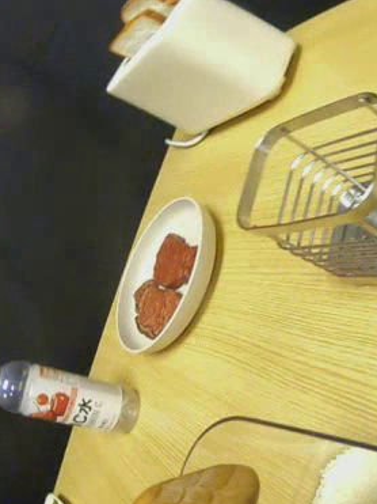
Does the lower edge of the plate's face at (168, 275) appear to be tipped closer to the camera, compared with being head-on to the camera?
yep
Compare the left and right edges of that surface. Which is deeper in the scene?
left
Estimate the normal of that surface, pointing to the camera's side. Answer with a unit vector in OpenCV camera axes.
x=-0.81, y=-0.33, z=-0.48
